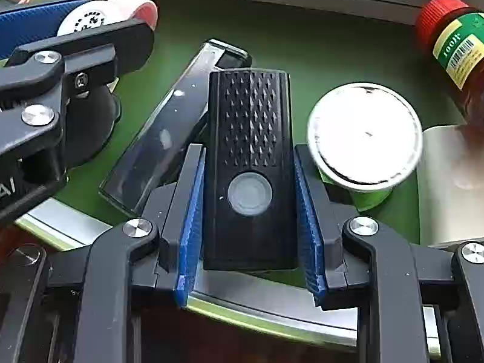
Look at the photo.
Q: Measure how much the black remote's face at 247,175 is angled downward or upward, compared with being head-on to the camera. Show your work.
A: Normal (right, down, forward): [-0.06, -0.25, -0.97]
Result: Up by 15°
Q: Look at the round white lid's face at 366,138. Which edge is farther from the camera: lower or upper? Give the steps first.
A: Normal (right, down, forward): [-0.08, -0.30, -0.95]
Result: Upper
